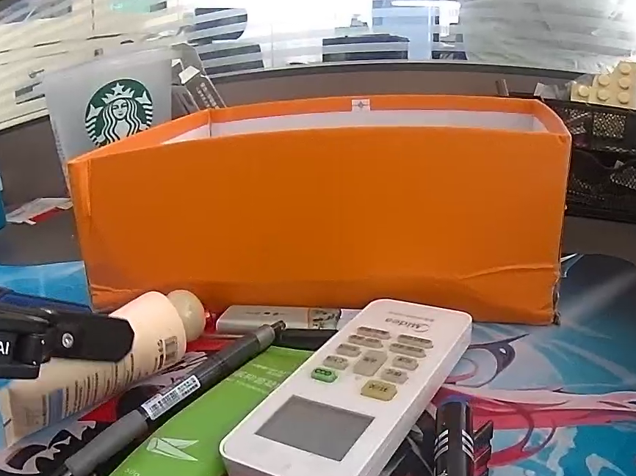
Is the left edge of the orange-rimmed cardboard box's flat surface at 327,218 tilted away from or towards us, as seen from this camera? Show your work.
Normal (right, down, forward): x=-0.28, y=0.31, z=-0.91
Result: Away
